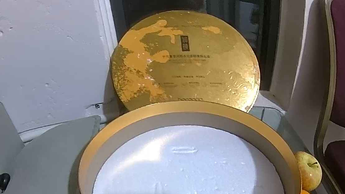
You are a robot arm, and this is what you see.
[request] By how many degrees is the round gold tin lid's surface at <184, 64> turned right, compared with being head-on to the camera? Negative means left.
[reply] 3
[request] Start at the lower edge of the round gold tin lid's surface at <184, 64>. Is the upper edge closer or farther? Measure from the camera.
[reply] Farther.
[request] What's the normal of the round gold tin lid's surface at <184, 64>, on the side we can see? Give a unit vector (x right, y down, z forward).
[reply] x=0.00, y=-0.26, z=-0.97
